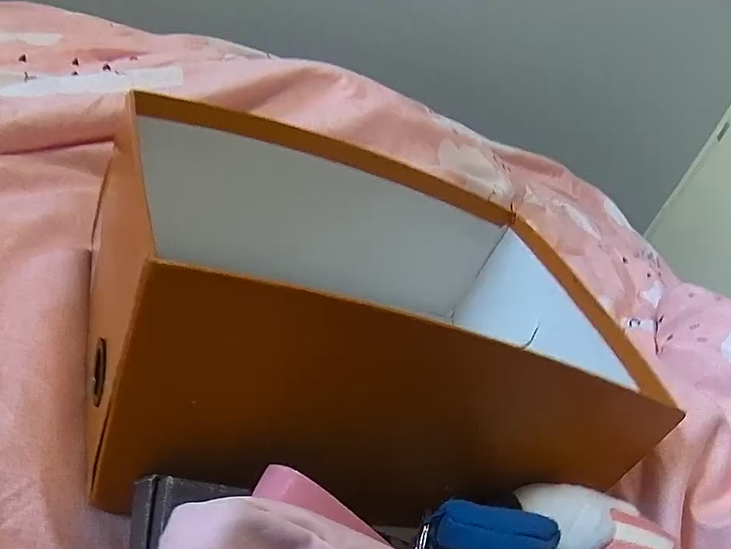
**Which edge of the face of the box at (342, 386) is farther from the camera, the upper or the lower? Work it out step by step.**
Normal (right, down, forward): x=0.32, y=0.52, z=-0.79
Result: the lower edge

